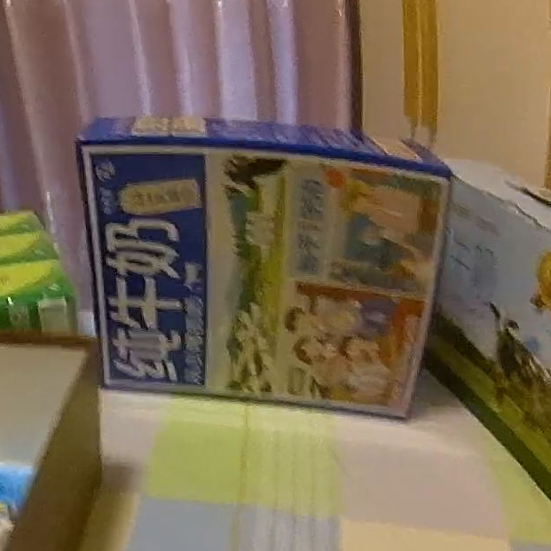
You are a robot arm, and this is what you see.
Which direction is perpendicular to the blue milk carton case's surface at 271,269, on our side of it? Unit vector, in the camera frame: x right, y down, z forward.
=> (0.07, 0.40, -0.92)
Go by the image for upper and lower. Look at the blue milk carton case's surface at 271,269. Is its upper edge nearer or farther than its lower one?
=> nearer
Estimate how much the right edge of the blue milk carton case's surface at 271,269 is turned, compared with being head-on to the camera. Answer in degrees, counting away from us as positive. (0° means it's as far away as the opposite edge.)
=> 4
